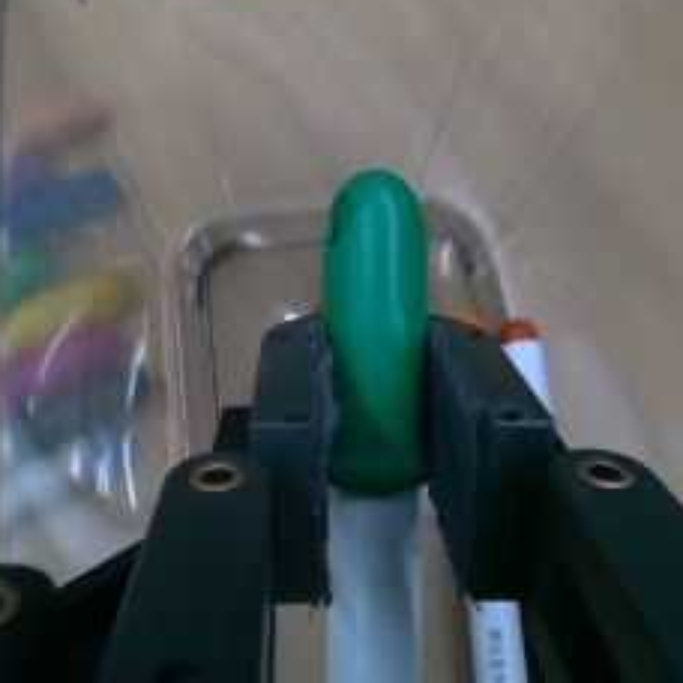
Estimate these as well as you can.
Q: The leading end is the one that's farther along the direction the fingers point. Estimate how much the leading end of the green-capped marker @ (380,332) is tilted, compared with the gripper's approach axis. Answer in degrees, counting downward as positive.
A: -59
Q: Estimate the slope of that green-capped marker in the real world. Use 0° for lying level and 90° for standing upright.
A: 5 degrees
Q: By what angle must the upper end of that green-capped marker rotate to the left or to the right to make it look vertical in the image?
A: Turn it 1 degree right
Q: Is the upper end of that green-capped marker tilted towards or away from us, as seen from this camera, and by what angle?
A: 13 degrees away
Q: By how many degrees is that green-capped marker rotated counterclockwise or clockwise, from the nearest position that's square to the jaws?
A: 0 degrees
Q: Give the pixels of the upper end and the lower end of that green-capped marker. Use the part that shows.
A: (377,172) and (382,493)
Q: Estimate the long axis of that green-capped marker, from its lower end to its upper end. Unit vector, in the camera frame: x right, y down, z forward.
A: (0.00, -0.98, 0.20)
